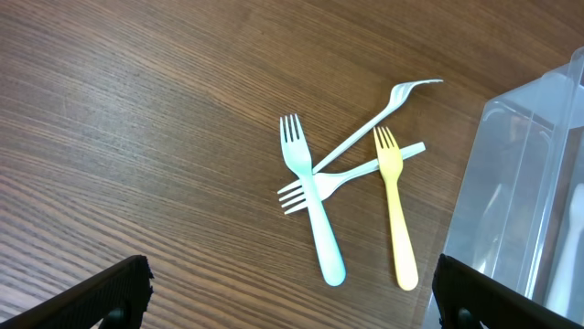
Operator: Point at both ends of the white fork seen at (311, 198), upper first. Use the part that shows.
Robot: (284, 116) and (339, 284)
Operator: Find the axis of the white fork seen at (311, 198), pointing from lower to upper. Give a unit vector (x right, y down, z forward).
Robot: x=-0.31, y=-0.95, z=0.08
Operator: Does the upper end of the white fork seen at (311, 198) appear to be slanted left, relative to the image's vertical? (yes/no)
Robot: yes
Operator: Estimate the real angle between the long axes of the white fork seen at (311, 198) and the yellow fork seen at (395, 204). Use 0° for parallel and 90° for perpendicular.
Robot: 12°
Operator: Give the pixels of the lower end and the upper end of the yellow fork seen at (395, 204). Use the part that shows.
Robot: (406, 290) and (384, 126)
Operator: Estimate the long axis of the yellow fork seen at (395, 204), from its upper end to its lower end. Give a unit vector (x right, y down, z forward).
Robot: x=0.11, y=0.99, z=-0.09
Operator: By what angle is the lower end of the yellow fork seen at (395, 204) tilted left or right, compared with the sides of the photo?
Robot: 8° right
